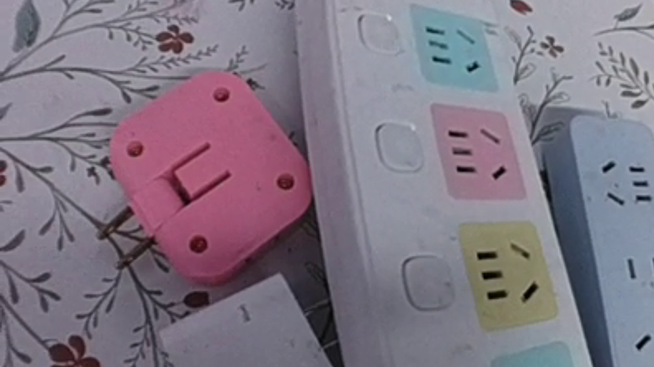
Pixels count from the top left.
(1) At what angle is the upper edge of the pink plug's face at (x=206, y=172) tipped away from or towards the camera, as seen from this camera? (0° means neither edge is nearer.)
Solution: 22 degrees away
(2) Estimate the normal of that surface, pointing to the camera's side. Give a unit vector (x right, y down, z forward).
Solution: x=0.12, y=-0.36, z=-0.93
